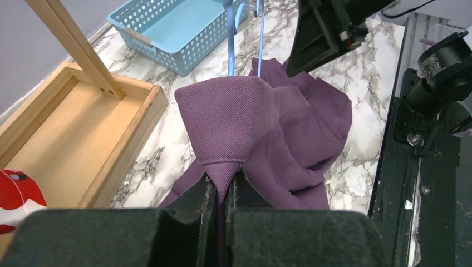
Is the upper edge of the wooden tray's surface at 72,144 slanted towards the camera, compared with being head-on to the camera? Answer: no
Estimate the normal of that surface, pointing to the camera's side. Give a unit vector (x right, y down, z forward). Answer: [-0.02, -0.49, -0.87]
